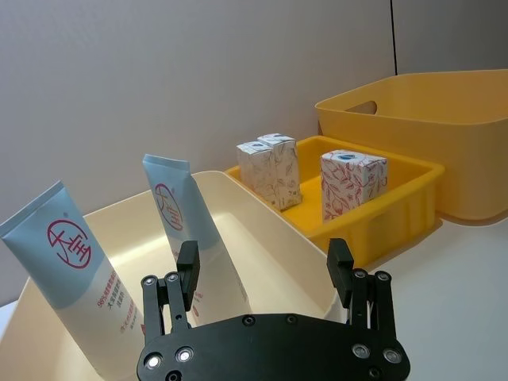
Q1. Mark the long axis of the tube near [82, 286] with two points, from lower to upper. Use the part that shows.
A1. [138, 377] and [26, 194]

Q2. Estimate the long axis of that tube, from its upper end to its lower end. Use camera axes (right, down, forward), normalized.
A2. [0.34, 0.90, 0.27]

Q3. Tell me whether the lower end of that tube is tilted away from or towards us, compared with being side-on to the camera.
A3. Away

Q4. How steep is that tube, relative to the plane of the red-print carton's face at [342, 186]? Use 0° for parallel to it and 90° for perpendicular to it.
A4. 5°

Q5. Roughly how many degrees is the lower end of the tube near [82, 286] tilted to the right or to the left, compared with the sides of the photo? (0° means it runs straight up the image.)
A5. Right by 31°

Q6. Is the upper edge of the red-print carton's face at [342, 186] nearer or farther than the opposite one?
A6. Nearer

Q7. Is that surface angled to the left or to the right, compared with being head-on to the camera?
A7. Left

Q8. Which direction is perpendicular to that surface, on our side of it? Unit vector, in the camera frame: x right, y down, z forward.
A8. [-0.84, 0.36, -0.41]

